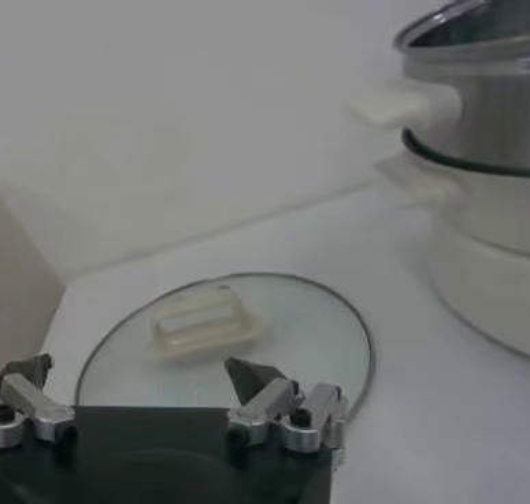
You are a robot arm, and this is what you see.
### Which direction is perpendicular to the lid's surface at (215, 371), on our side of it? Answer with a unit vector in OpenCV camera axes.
(-0.22, -0.84, -0.50)

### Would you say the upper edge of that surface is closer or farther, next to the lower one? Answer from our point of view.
farther

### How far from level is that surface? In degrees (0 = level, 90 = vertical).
1°

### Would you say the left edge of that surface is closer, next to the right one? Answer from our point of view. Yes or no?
no

